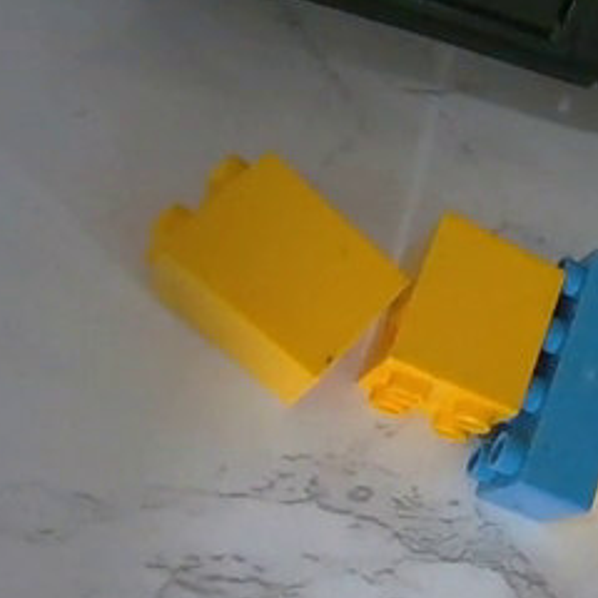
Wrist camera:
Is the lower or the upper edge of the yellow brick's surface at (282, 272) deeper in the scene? The upper edge.
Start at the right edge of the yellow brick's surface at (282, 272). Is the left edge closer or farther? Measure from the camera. Closer.
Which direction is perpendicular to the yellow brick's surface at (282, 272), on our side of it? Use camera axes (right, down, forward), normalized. [0.16, -0.26, -0.95]
